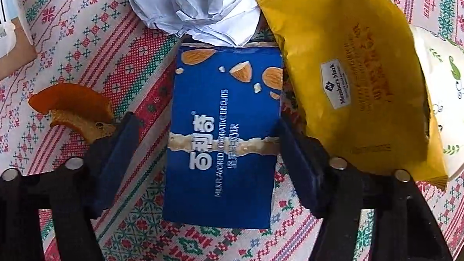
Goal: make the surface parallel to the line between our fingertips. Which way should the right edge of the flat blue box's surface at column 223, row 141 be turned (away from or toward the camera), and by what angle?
Turn it away from the camera by 6 degrees.
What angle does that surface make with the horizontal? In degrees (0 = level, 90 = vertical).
2 degrees.
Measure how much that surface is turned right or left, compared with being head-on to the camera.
Left by 2 degrees.
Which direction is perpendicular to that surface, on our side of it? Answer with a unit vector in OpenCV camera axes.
[-0.01, -0.02, -1.00]
